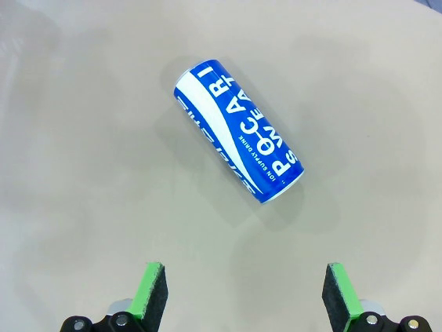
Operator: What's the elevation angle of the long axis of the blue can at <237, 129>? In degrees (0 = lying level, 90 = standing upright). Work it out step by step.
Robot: Ends: upper <190, 67>; lower <283, 191>
Axis, lower to upper (right, down, forward): x=-0.60, y=-0.80, z=0.06
Up: x=-0.07, y=-0.03, z=-1.00
Result: 1 deg
